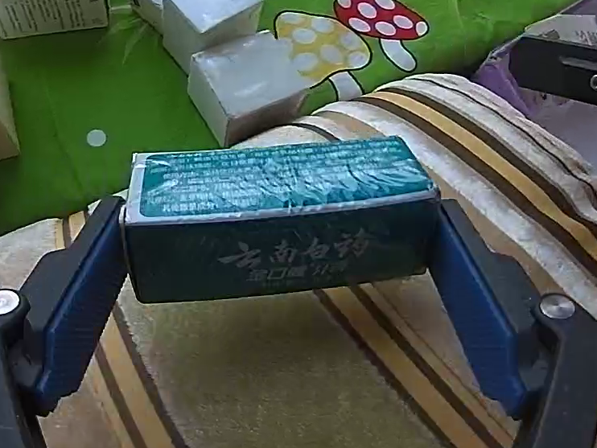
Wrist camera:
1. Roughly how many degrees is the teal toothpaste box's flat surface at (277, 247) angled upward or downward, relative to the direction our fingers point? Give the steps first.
Normal (right, down, forward): [0.17, 0.57, -0.81]
Fingers: [-0.05, -0.54, 0.84]
Result: 2° down
